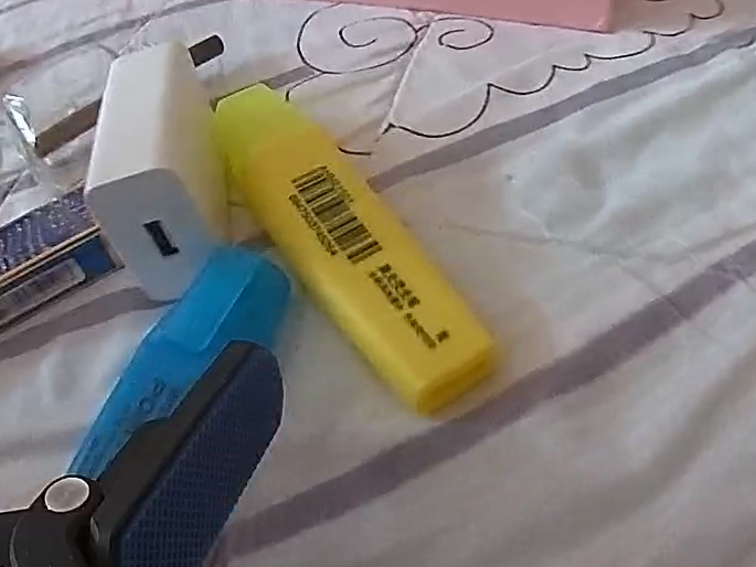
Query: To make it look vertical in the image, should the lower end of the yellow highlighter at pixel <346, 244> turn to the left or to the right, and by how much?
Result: turn it 39 degrees left
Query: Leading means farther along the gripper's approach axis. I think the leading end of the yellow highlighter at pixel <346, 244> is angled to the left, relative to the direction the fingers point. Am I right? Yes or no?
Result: yes
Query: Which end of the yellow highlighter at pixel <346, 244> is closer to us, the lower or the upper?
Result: lower
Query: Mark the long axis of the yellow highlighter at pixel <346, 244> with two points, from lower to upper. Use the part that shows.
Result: <469, 390> and <232, 91>
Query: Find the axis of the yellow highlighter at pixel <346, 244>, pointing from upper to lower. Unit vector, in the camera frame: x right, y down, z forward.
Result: [0.54, 0.65, -0.53]
